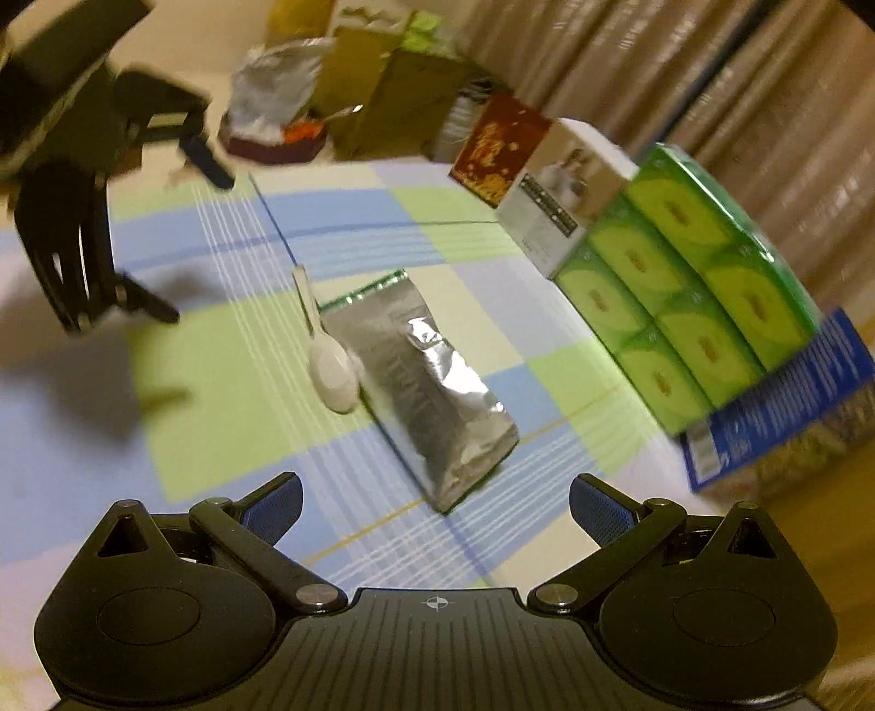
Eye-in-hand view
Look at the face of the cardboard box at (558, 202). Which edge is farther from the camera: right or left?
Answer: Left.
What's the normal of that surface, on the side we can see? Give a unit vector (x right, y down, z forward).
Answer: [-0.75, 0.23, -0.62]
